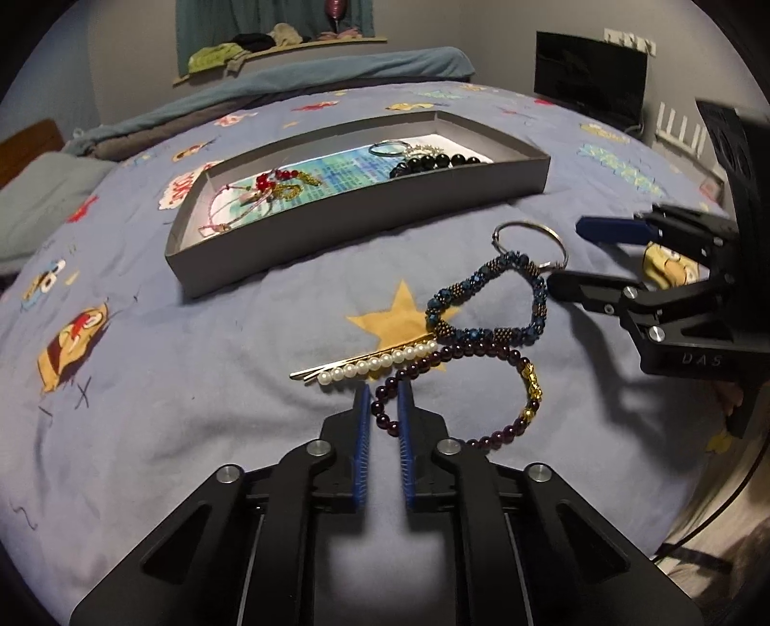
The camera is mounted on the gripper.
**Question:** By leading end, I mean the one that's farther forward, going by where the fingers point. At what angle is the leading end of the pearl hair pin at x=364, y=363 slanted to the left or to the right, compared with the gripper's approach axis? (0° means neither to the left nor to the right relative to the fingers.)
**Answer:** To the right by 73°

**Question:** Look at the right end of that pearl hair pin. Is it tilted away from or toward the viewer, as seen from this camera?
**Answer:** Away from the viewer

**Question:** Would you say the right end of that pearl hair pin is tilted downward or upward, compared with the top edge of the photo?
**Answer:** Upward

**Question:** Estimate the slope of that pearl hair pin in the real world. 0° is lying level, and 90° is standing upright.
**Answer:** 7°

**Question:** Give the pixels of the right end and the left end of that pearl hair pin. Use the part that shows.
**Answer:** x=437, y=343 and x=291, y=381

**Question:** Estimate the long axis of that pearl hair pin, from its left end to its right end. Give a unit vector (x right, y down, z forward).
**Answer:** x=0.94, y=-0.22, z=0.25

